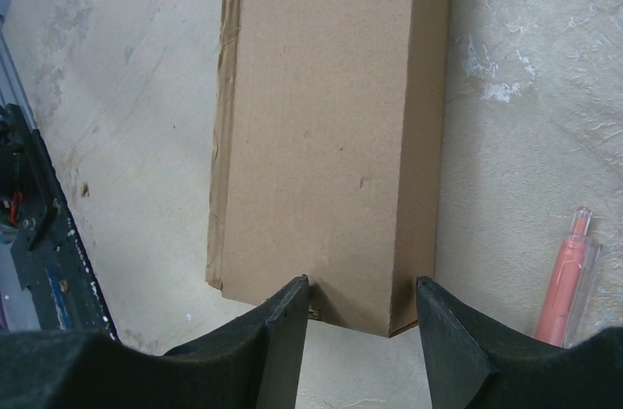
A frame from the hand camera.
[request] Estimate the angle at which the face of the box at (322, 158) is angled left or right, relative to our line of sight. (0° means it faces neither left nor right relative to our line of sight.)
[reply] 35° left
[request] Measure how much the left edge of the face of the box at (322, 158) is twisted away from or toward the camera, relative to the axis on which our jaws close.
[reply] 28° away from the camera
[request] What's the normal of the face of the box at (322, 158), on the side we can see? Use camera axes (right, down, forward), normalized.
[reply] (-0.60, -0.07, -0.80)
